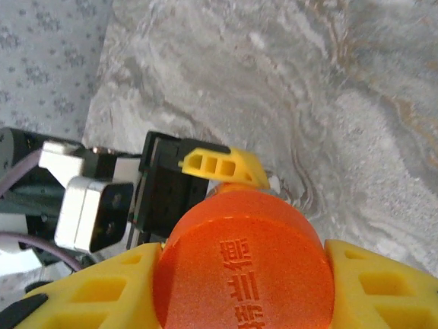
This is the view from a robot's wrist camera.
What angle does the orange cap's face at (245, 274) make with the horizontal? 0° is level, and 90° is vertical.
40°
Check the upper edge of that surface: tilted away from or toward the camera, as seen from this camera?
toward
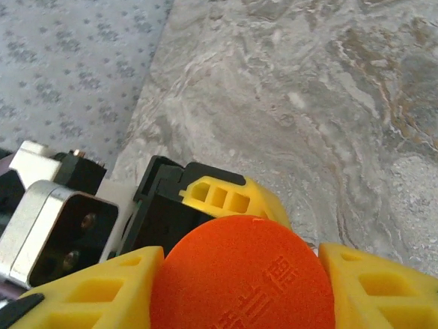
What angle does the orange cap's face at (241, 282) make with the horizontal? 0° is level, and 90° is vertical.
43°
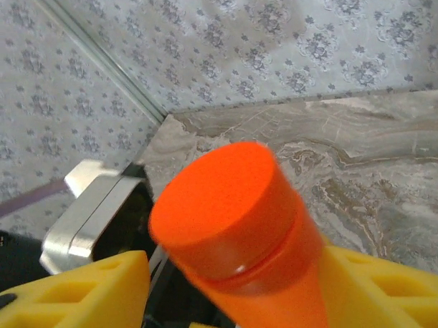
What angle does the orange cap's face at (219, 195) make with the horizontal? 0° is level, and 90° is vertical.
15°
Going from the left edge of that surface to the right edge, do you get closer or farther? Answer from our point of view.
closer
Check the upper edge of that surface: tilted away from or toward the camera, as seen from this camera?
away
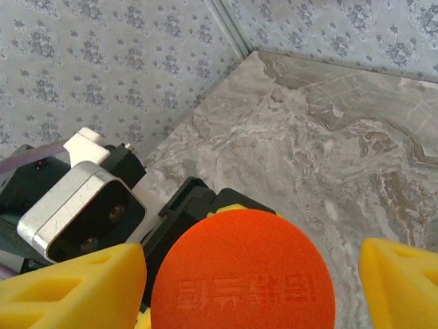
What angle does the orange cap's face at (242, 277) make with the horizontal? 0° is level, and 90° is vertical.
26°
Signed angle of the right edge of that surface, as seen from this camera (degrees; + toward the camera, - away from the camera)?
4
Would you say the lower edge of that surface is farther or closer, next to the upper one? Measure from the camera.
closer
